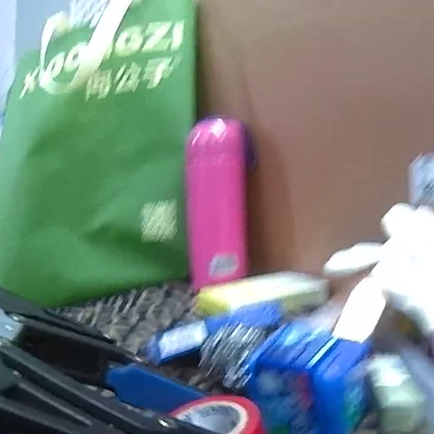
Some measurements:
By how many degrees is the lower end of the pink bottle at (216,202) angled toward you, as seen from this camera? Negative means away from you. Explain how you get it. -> Ends: lower (218,287); upper (218,117)
Axis, upper to lower (right, down, forward): [0.03, 1.00, 0.04]
Result: 0
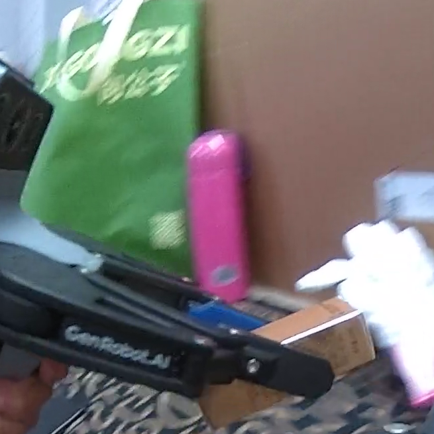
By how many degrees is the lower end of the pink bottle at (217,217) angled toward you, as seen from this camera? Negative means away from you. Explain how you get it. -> Ends: lower (226,303); upper (214,130)
Axis, upper to lower (right, down, forward): [0.09, 0.99, 0.09]
Result: -5
